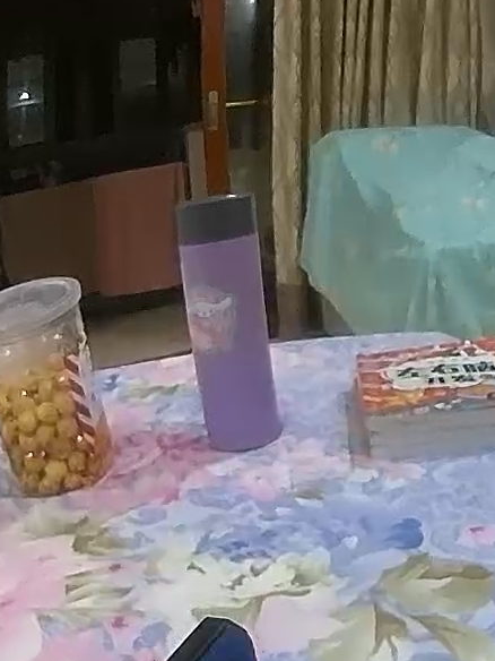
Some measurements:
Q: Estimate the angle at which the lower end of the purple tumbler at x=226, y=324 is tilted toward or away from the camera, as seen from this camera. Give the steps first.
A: Ends: lower x=248, y=450; upper x=211, y=197
Axis, upper to lower (right, down, forward): (0.15, 0.97, 0.21)
Result: 12° away.
